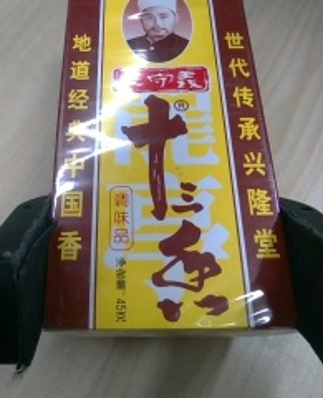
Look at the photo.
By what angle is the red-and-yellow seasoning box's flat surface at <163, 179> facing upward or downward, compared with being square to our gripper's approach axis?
39° upward.

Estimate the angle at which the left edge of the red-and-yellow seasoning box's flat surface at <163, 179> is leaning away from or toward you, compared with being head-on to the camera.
4° toward me.

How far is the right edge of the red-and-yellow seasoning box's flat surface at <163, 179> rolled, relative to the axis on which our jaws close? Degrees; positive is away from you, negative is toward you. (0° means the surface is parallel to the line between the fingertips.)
-1

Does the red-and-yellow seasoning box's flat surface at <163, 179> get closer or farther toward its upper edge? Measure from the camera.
Farther.

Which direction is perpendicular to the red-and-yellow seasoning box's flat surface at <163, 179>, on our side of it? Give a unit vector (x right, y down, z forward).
[0.06, -0.37, -0.93]

